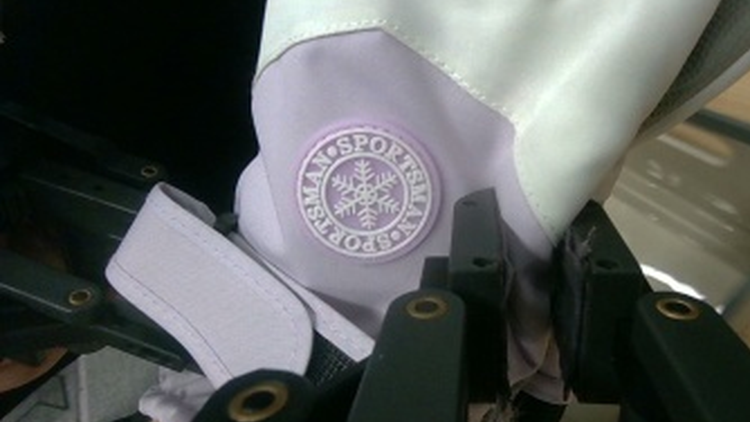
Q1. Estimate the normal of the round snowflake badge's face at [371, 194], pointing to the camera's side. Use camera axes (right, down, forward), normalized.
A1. [-0.23, 0.33, -0.92]

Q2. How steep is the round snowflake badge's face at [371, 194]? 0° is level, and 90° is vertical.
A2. 56°

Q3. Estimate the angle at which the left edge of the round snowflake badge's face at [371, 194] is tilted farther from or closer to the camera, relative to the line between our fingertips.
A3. 3° farther

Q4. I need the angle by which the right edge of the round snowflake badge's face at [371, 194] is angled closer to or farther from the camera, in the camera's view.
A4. 14° closer

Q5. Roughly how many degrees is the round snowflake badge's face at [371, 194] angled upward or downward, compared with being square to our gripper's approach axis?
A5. 1° down

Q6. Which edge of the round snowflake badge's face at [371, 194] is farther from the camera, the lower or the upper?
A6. lower

